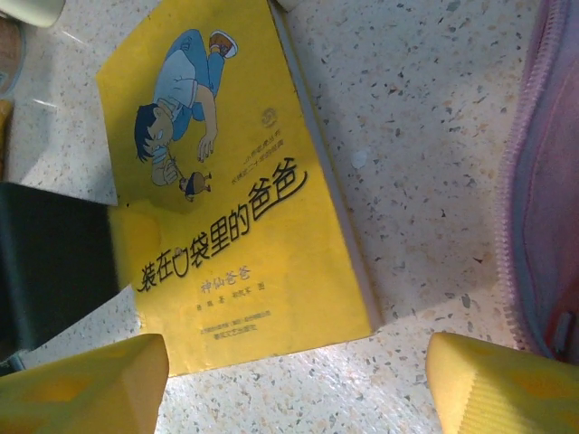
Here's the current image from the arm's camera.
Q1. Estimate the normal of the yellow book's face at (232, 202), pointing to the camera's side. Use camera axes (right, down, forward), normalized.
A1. [-0.54, -0.05, -0.84]

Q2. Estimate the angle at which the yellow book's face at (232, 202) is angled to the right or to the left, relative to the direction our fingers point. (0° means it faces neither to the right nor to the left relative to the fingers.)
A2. Left by 35°.

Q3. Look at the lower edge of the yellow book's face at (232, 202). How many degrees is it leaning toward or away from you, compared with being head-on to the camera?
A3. Toward by 6°.

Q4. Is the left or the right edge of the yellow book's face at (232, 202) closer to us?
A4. Right.

